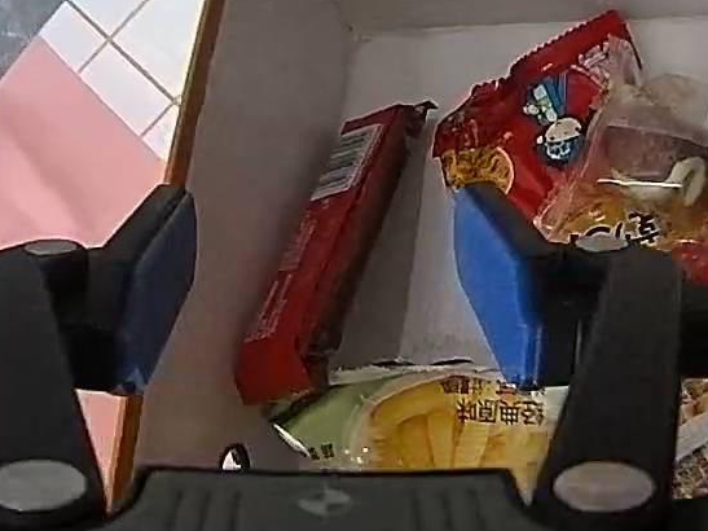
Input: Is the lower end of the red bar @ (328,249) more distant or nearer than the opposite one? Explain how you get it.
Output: Ends: lower (257,407); upper (397,89)
Axis, upper to lower (right, down, forward): x=-0.30, y=0.74, z=-0.60
Result: Nearer
